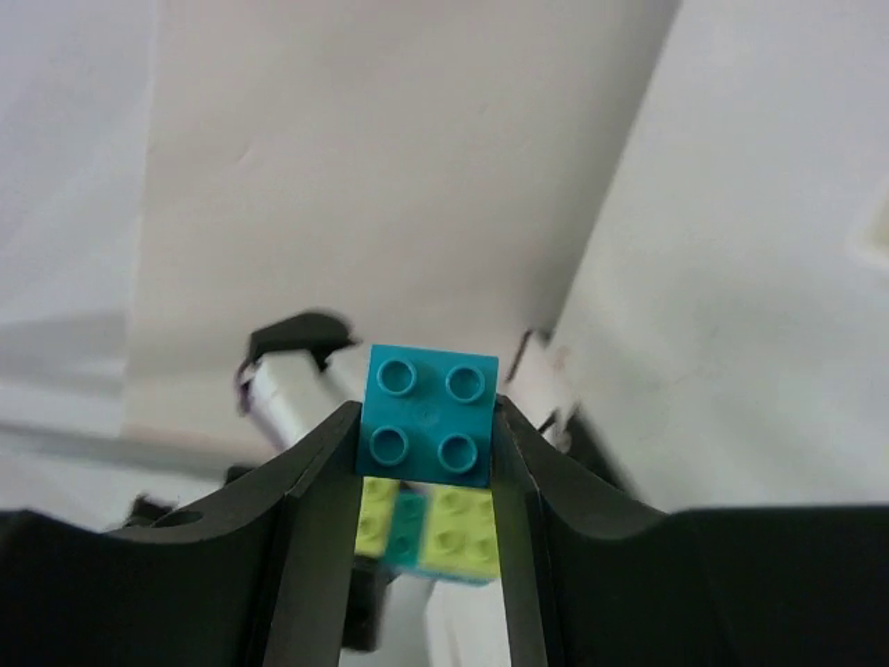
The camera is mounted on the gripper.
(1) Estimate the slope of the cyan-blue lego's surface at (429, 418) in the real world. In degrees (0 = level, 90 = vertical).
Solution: 80°
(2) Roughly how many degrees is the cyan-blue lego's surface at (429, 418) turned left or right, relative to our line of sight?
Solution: 3° right
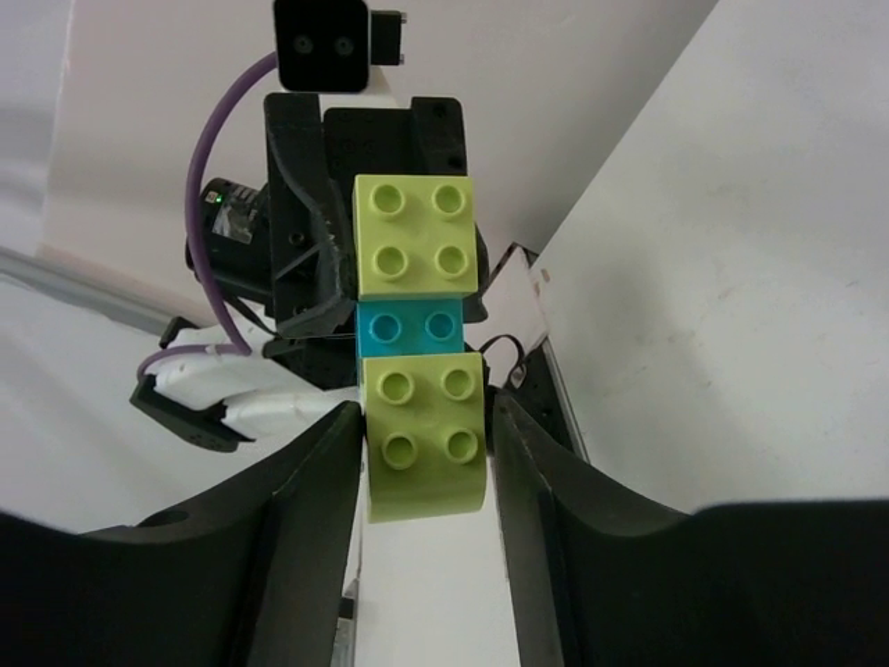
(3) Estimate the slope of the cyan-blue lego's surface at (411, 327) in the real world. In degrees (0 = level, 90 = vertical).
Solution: 79°
